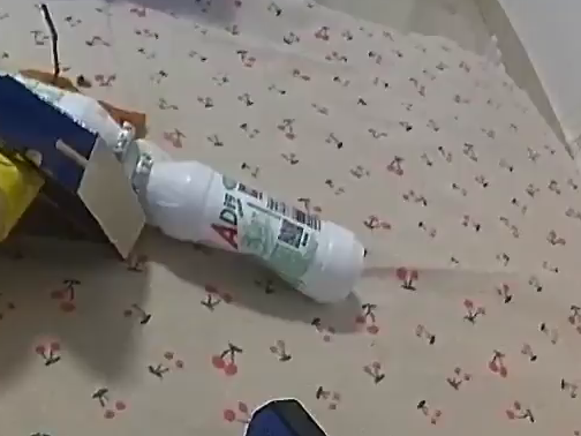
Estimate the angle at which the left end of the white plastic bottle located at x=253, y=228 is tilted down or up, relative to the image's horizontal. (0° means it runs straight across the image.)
Up by 24 deg
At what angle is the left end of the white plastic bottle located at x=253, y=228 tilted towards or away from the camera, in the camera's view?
Towards by 12 deg
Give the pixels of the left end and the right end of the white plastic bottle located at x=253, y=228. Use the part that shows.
x=145, y=181 and x=360, y=276
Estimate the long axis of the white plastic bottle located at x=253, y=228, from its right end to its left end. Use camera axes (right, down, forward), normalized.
[-0.89, -0.38, -0.25]
